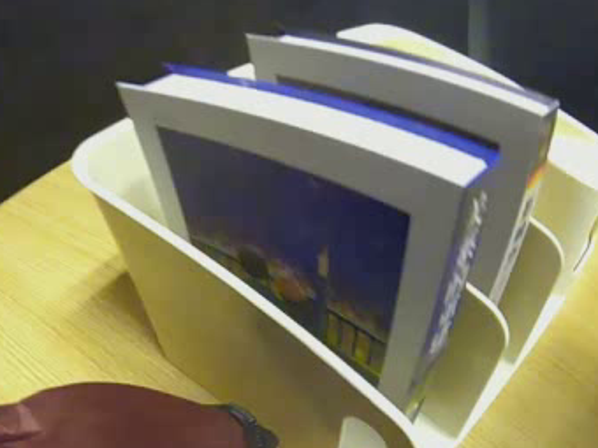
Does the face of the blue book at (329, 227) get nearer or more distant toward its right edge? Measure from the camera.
nearer

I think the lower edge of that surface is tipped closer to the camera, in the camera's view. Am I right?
no

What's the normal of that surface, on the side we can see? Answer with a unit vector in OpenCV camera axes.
x=-0.63, y=0.49, z=-0.60

